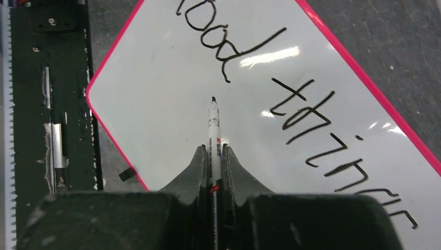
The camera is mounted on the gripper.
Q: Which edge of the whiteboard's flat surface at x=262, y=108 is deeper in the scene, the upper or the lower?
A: Lower
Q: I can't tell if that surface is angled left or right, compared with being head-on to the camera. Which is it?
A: Left
